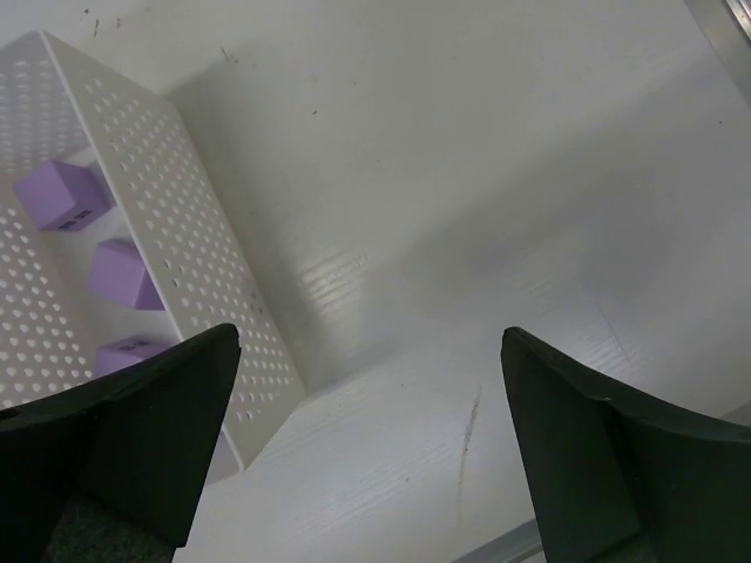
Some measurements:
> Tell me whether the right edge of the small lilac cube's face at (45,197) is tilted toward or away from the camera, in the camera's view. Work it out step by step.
Normal (right, down, forward): (-0.22, 0.11, -0.97)
Result: toward
